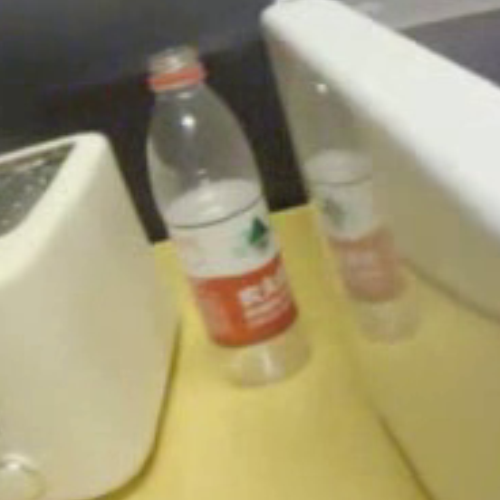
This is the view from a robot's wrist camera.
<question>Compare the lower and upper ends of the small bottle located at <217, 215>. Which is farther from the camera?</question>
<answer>The lower end.</answer>
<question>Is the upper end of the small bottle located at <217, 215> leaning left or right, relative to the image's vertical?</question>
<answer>Left.</answer>
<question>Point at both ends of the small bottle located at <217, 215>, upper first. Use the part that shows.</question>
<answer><171, 47> and <273, 381></answer>
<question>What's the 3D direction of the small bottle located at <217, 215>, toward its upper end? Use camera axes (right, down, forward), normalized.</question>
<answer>x=-0.26, y=-0.94, z=-0.21</answer>
